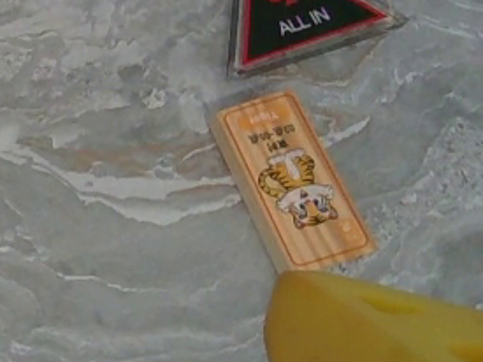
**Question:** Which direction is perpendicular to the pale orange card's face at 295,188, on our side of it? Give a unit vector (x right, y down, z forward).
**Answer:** (0.23, -0.21, -0.95)

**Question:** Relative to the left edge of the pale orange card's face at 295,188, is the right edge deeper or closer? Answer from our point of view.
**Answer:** Deeper

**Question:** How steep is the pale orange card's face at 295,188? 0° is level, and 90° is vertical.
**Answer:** 3°

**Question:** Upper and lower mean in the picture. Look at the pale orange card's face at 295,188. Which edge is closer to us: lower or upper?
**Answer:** Lower

